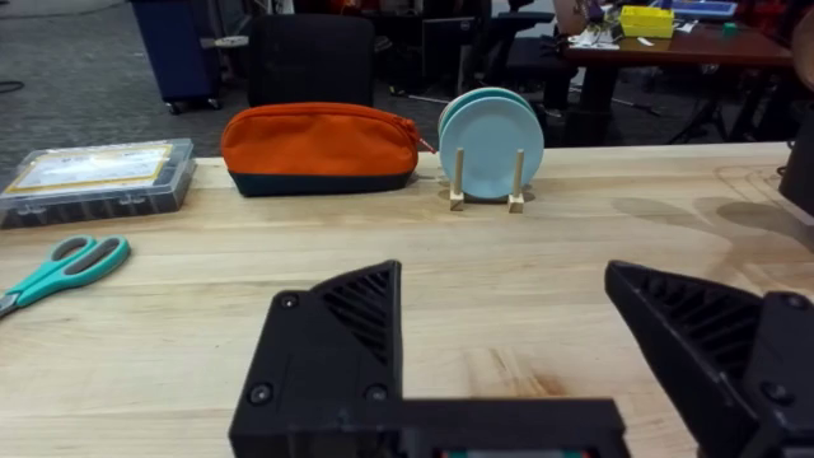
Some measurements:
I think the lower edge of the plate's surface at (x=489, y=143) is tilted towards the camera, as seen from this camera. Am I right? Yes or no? no
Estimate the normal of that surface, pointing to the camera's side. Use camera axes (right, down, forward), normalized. (-0.08, 0.43, -0.90)
